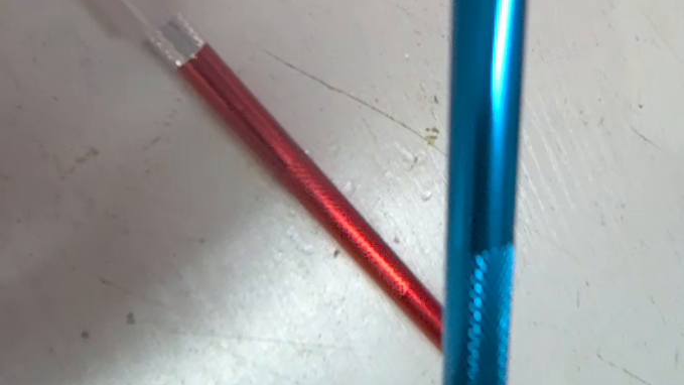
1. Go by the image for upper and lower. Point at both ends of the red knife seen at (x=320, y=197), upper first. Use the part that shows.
(x=191, y=55) and (x=448, y=337)
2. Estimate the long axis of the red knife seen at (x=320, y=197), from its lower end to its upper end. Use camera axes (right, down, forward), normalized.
x=-0.63, y=-0.66, z=-0.41
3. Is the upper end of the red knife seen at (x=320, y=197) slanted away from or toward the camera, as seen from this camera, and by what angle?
Toward by 25°
